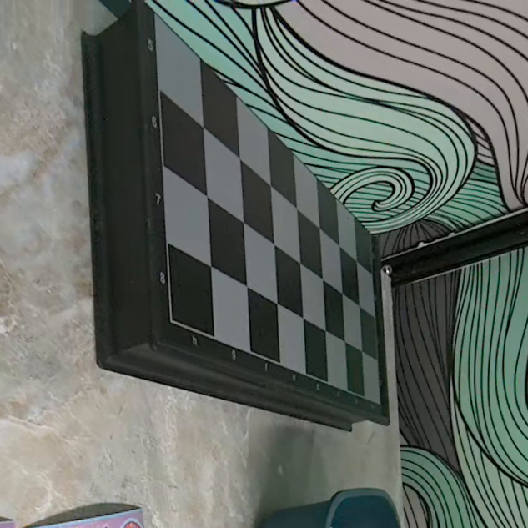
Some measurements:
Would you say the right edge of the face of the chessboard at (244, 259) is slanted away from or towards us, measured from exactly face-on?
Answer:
Away from us
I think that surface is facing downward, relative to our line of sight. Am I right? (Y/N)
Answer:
N
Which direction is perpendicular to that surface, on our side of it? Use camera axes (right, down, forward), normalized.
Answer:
(0.85, -0.27, -0.46)
